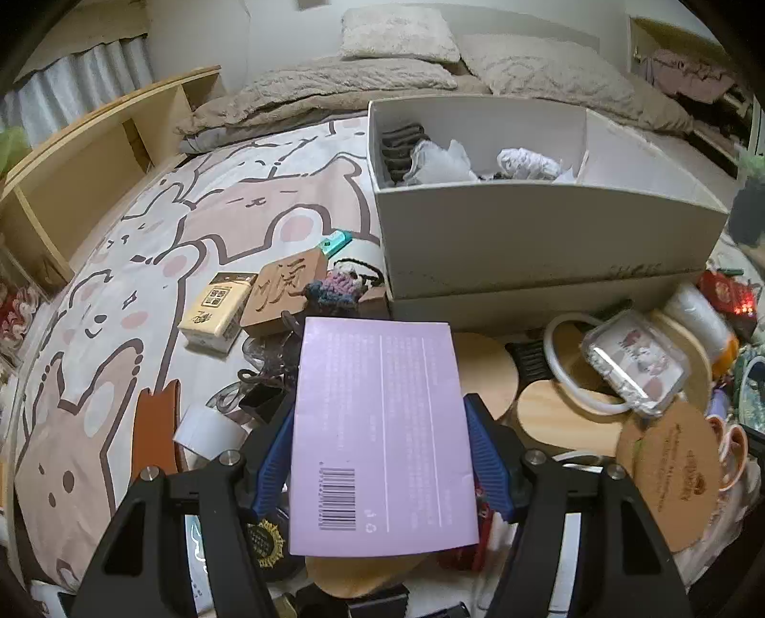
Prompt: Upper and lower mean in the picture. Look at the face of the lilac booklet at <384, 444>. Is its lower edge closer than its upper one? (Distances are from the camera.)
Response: yes

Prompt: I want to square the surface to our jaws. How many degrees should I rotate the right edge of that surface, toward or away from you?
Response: turn it toward me by 5°

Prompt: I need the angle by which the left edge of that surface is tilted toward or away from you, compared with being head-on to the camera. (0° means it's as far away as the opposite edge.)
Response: toward by 8°

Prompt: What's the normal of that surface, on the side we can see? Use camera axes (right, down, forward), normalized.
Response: x=0.12, y=-0.66, z=-0.74

